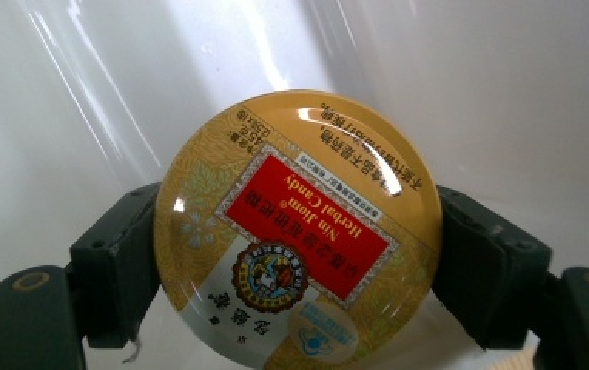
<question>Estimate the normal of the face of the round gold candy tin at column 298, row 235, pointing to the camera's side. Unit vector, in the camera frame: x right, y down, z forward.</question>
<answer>(0.10, 0.12, -0.99)</answer>
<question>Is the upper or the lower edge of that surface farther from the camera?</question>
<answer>Lower</answer>
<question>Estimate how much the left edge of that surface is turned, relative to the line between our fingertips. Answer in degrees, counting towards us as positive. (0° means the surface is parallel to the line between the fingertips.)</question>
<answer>0</answer>
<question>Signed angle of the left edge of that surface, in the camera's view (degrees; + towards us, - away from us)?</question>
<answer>6</answer>
